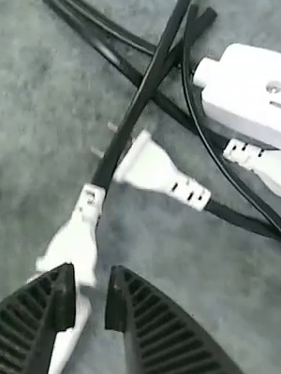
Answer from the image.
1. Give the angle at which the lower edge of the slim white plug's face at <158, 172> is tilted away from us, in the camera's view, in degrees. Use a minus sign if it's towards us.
-5
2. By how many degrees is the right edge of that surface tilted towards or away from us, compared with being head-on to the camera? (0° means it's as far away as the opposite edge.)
4 degrees away from us
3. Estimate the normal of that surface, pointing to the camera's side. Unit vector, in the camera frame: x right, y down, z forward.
x=0.03, y=-0.05, z=-1.00
